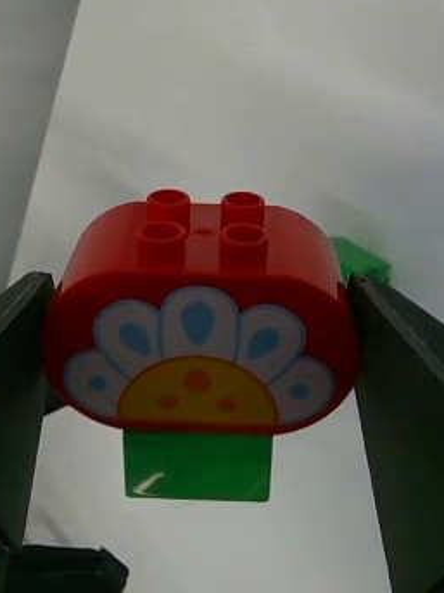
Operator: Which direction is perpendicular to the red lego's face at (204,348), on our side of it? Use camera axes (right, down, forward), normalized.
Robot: (-0.03, 0.51, -0.86)
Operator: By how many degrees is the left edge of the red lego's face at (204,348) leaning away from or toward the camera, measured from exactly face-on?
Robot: 4 deg away.
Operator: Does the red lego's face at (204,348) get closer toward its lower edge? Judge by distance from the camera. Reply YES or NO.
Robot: NO
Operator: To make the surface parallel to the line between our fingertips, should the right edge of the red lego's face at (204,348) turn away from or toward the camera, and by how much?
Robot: Turn it 3 deg away from the camera.
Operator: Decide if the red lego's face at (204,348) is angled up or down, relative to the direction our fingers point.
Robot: Up.
